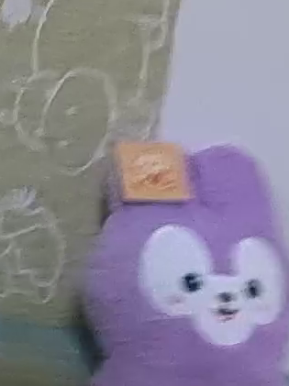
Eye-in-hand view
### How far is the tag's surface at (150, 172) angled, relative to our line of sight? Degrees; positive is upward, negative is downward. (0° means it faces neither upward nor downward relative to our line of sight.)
42

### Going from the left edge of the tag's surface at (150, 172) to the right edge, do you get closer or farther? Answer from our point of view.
farther

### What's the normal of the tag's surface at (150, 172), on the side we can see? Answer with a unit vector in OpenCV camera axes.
[0.15, -0.64, -0.76]

